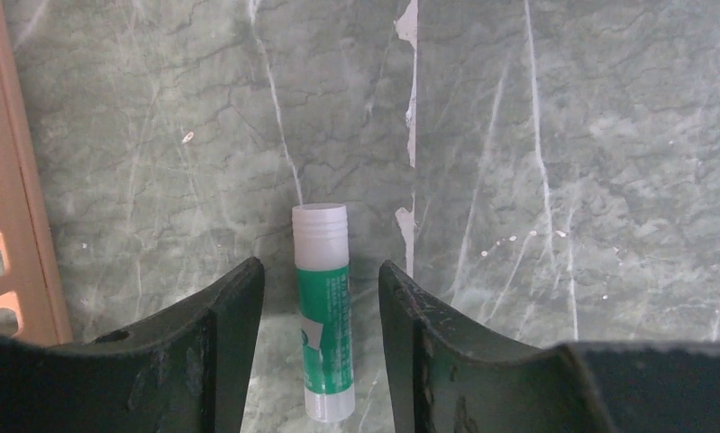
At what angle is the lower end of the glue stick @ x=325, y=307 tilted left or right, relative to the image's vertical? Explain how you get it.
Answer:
Ends: lower x=332, y=422; upper x=318, y=203
Result: 3 degrees right
